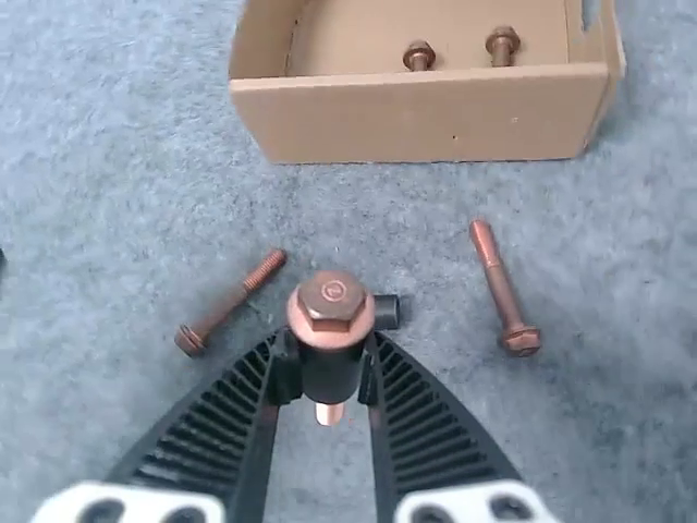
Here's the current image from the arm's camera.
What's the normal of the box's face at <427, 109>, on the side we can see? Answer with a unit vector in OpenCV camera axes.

(-0.13, 0.91, -0.40)

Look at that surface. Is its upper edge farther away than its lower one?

No

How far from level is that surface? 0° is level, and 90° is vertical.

89 deg

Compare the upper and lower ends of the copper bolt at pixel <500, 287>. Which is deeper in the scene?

Upper

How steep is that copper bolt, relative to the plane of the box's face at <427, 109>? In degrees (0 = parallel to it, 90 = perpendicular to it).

72 deg

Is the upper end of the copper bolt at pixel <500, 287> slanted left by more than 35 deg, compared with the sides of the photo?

No

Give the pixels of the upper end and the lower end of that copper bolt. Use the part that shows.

<476, 220> and <525, 357>

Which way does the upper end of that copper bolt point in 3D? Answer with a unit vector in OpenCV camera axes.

(-0.14, -0.83, 0.54)

